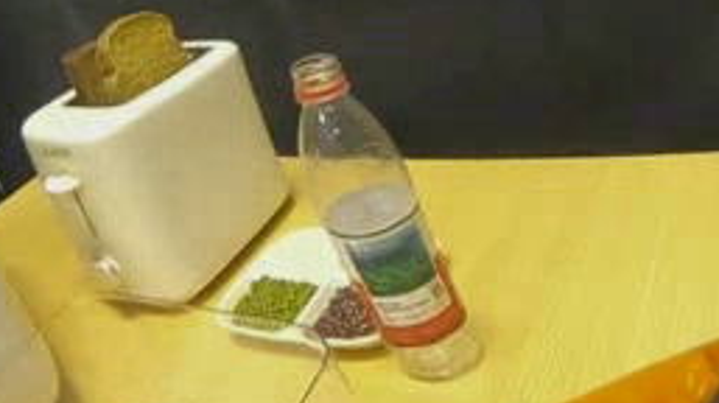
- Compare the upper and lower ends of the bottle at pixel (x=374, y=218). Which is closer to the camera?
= the upper end
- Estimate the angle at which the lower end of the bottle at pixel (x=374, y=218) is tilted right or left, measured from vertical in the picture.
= right by 25°
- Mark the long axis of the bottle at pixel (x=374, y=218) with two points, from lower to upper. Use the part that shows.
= (x=458, y=373) and (x=309, y=56)
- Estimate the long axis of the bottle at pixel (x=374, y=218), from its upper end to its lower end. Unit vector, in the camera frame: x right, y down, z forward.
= [0.35, 0.88, 0.31]
